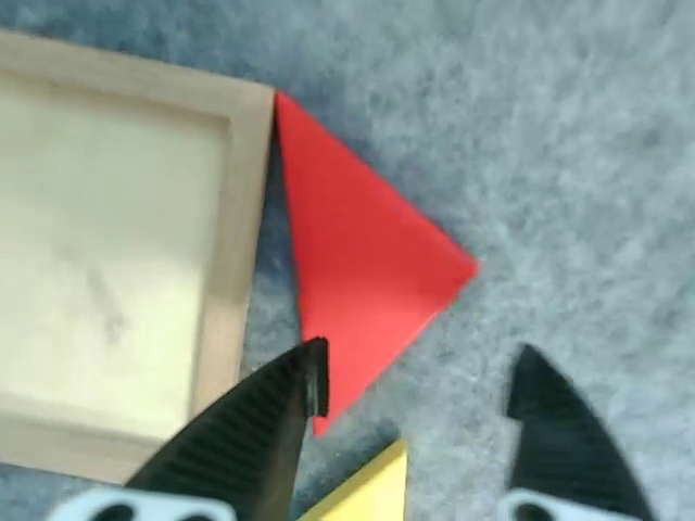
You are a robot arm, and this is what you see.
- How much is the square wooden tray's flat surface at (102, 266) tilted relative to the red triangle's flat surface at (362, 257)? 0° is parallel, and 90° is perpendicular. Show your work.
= Normal (right, down, forward): [-0.06, 0.26, -0.96]
Other normal: [-0.08, 0.27, -0.96]
Result: 1°
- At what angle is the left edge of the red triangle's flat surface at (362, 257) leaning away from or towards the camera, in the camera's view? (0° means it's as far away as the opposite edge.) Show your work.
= Normal (right, down, forward): [-0.08, 0.27, -0.96]
Result: Away by 3°
